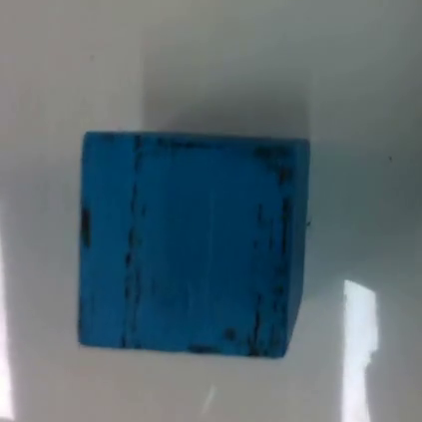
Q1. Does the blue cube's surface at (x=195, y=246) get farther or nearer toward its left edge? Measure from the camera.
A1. farther

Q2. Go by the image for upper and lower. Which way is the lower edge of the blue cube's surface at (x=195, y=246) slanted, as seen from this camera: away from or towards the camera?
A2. away

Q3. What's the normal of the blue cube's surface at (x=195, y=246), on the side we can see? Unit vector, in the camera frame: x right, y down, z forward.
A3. x=-0.24, y=0.09, z=-0.97

